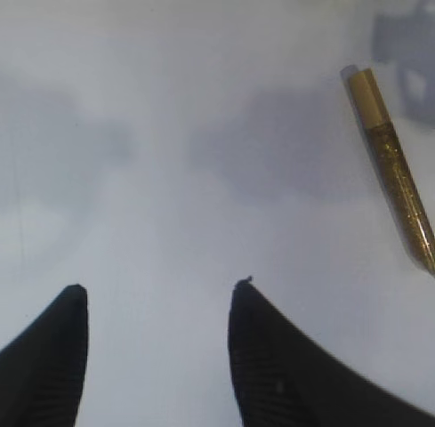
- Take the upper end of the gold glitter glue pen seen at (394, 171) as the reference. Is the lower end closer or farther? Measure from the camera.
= farther
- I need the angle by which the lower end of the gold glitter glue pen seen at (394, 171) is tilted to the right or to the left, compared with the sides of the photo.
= 20 deg right
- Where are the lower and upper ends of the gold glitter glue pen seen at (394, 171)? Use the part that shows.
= (432, 275) and (357, 72)
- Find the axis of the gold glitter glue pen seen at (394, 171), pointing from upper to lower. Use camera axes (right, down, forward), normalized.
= x=0.37, y=0.91, z=0.18
